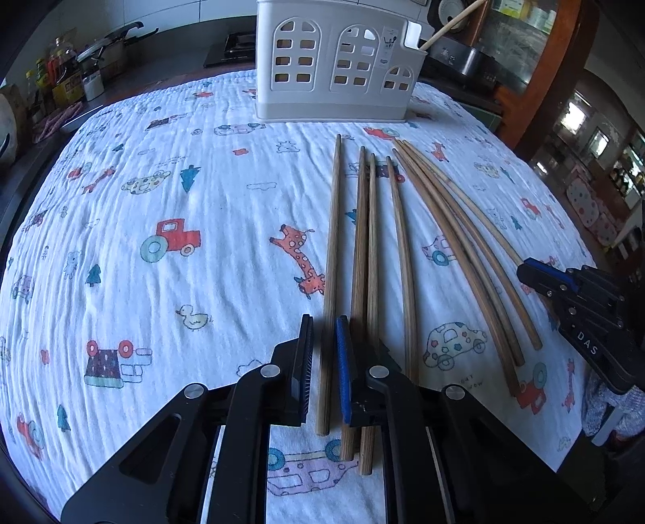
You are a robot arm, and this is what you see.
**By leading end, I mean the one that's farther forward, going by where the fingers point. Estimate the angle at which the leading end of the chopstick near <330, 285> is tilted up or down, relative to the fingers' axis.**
Up by 43 degrees.

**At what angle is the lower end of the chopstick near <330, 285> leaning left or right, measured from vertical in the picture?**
Left by 3 degrees.

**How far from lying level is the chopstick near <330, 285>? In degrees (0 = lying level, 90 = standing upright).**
1 degree.

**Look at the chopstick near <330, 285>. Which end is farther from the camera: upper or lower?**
Upper.

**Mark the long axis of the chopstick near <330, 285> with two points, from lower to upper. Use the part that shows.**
<322, 435> and <337, 134>

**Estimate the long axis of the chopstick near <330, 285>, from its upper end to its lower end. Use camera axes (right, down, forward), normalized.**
x=-0.06, y=0.85, z=-0.52

